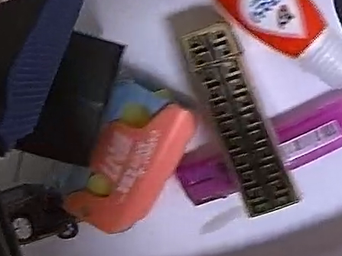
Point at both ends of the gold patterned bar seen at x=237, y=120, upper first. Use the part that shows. x=202, y=25 and x=274, y=212
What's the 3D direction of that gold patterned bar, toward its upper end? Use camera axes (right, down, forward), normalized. x=-0.30, y=-0.95, z=0.04
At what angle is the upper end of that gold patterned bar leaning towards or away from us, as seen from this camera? 1 degree away from us.
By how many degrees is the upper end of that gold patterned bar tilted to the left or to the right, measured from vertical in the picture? 21 degrees to the left.
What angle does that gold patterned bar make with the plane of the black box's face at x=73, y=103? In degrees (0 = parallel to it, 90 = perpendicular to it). 18 degrees.
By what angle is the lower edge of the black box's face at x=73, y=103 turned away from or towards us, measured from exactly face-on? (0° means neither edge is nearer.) 10 degrees away from us.
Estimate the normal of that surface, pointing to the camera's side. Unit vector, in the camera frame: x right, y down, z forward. x=0.32, y=0.20, z=-0.93
